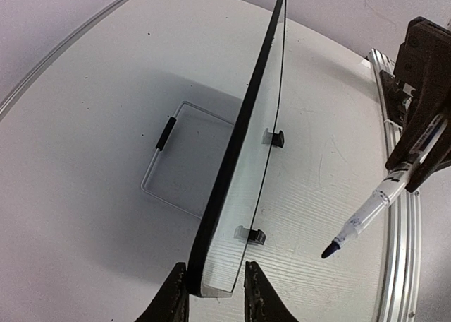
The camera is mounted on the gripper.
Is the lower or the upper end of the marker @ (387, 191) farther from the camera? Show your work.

Ends: lower (321, 257); upper (443, 114)
Axis, upper to lower (right, down, forward): x=-0.82, y=0.55, z=-0.15
Result: the upper end

